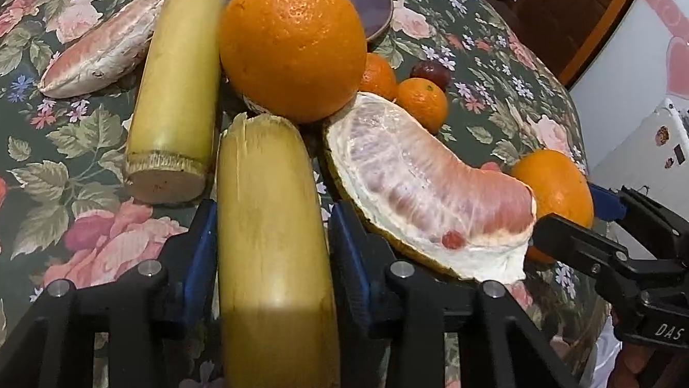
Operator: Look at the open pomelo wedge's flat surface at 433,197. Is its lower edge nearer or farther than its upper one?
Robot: nearer
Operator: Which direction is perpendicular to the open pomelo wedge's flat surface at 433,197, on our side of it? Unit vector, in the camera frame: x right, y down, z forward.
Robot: [0.03, -0.23, -0.97]
